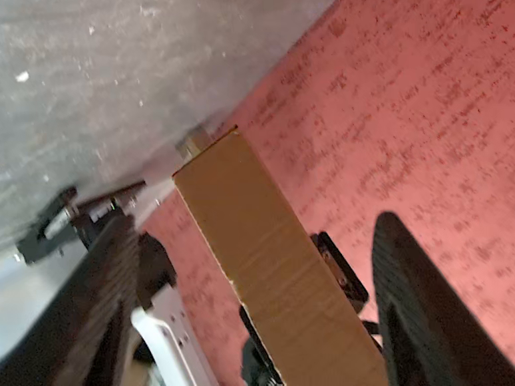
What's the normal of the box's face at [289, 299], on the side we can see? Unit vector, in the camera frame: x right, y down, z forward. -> (0.08, 0.18, -0.98)
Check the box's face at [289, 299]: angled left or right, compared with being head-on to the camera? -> Right.
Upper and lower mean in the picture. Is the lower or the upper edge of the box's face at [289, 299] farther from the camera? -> Lower.
